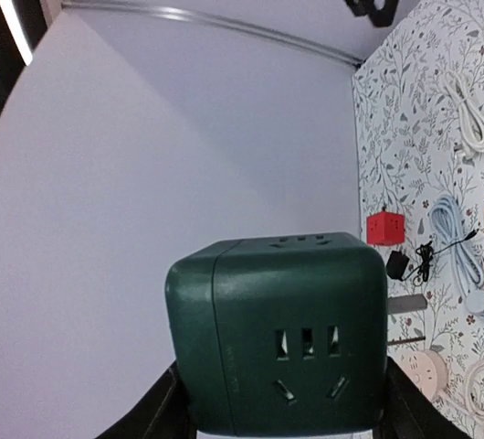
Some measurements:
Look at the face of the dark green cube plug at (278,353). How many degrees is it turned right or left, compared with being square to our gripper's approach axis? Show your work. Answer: Normal (right, down, forward): [-0.19, 0.03, -0.98]
Fingers: [0.12, -0.43, 0.89]
Result: Left by 4°
